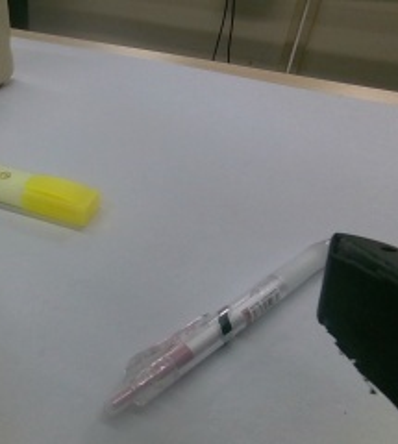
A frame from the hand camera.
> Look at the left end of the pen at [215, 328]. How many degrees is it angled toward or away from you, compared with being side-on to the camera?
34 deg toward.
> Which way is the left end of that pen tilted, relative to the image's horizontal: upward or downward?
Down.
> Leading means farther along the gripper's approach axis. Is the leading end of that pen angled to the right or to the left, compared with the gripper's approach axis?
Right.
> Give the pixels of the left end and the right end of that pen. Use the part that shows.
[103, 406] and [332, 245]
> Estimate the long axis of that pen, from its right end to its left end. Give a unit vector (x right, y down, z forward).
x=-0.70, y=0.39, z=-0.60
